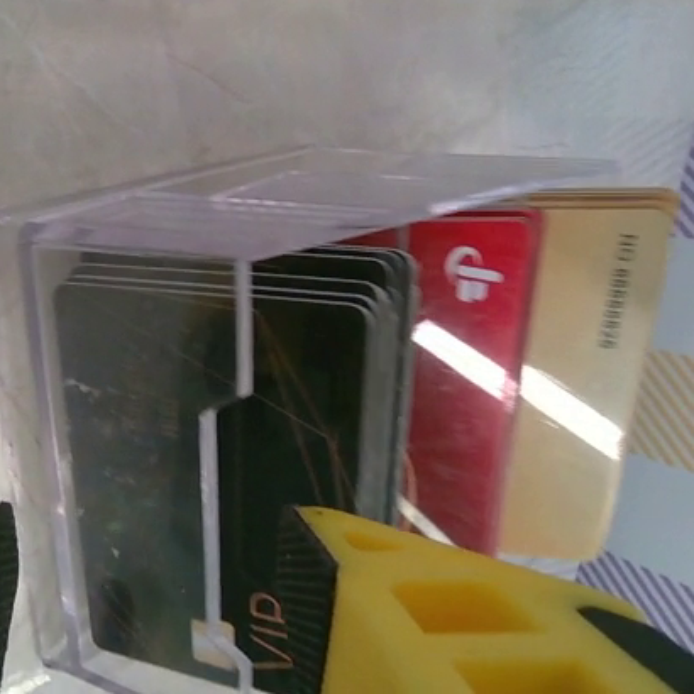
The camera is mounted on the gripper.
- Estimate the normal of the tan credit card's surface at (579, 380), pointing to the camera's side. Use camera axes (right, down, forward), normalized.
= [0.06, 0.39, -0.92]
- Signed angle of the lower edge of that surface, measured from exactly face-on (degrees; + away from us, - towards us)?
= 26
